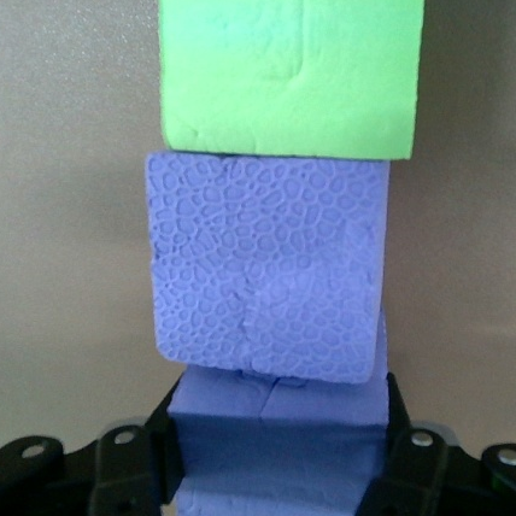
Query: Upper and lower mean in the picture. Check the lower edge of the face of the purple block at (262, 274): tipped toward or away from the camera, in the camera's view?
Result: away from the camera
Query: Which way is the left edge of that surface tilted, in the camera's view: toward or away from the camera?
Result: away from the camera
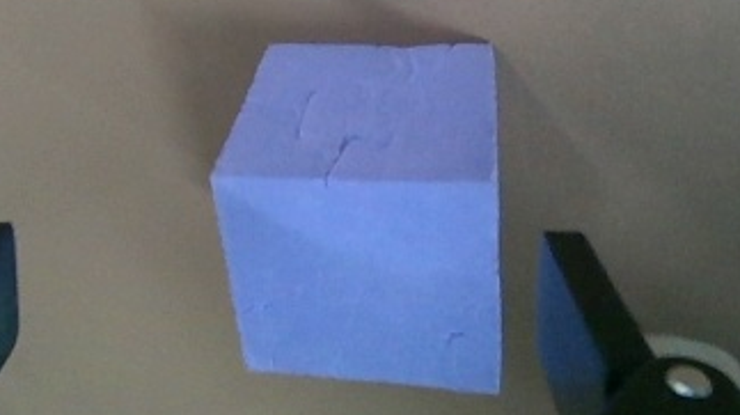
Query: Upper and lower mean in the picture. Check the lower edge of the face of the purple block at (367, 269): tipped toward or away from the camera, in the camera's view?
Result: away from the camera
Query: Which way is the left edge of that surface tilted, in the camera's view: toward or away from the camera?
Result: away from the camera
